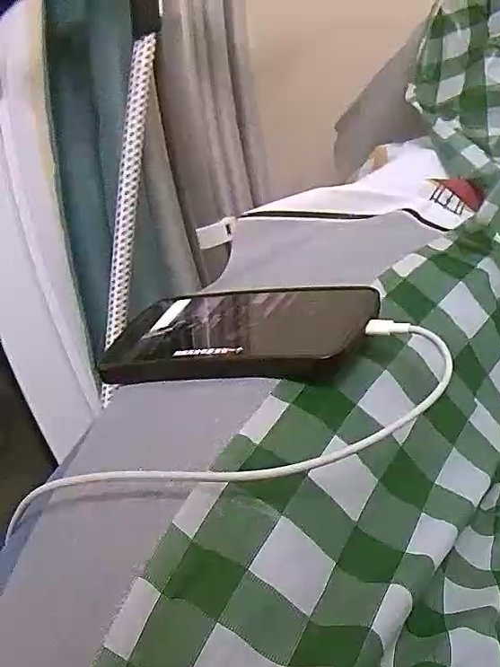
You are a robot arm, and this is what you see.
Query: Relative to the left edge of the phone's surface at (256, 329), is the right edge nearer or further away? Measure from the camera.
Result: Nearer
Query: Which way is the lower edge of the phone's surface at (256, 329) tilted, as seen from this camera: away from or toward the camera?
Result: Toward
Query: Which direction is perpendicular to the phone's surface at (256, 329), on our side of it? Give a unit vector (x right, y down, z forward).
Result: [-0.22, -0.86, -0.47]
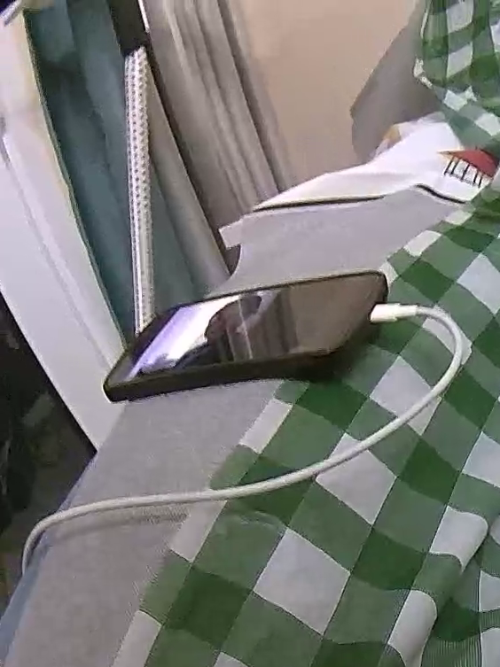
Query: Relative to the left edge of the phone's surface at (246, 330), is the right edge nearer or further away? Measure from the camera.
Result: Nearer
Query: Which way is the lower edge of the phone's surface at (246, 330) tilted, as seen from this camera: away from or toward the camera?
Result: Toward
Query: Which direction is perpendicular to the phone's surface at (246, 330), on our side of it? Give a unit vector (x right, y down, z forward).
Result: [-0.36, -0.82, -0.45]
